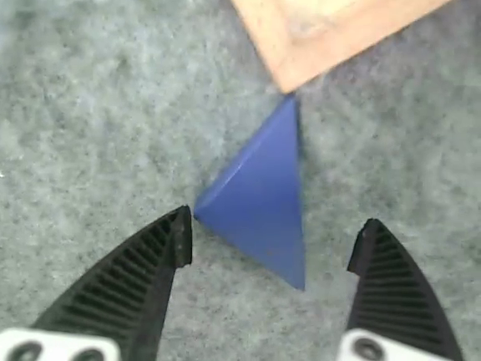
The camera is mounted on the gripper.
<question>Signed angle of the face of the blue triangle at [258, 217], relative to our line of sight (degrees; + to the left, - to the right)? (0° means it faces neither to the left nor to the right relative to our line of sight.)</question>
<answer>-9</answer>
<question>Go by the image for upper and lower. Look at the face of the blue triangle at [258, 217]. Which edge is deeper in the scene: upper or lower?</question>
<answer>Lower.</answer>
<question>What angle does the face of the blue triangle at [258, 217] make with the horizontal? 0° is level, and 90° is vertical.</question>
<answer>1 degree.</answer>
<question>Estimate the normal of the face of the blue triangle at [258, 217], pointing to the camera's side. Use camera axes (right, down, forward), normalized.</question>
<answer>(0.10, 0.36, -0.93)</answer>
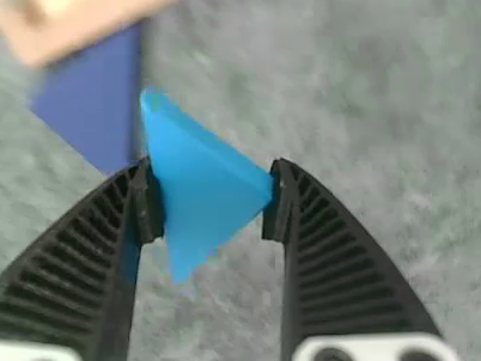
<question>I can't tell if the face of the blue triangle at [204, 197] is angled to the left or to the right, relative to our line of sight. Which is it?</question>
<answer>Left.</answer>
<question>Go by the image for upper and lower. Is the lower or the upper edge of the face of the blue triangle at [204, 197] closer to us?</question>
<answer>Upper.</answer>
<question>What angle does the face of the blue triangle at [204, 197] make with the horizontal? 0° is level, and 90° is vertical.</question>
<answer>10 degrees.</answer>
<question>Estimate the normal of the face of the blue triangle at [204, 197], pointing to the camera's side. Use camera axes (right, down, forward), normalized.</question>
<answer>(-0.15, 0.56, -0.82)</answer>
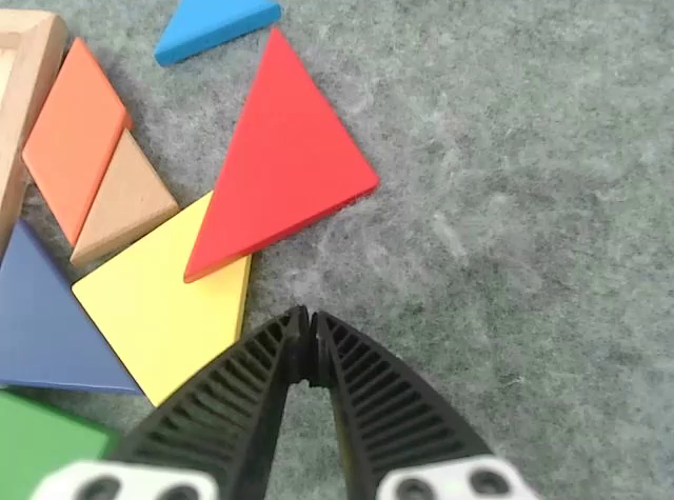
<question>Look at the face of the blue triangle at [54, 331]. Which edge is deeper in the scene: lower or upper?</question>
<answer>Upper.</answer>
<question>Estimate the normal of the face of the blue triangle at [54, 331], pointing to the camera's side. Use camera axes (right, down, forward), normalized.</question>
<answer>(0.05, -0.30, -0.95)</answer>
